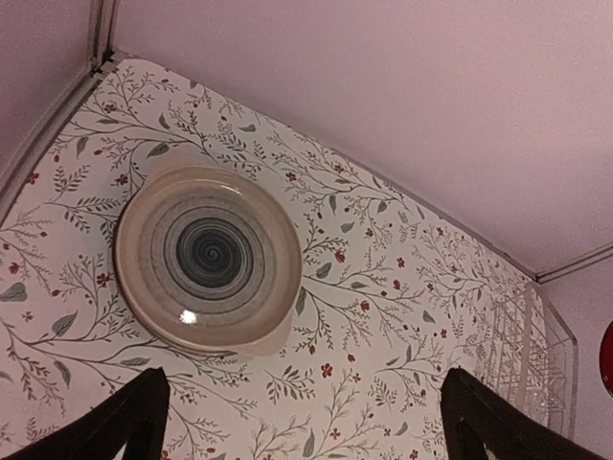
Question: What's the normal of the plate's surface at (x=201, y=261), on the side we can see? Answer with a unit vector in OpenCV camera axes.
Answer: [0.49, -0.38, -0.78]

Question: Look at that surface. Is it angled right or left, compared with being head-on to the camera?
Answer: Right.

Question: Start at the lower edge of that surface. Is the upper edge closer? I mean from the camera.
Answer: No.

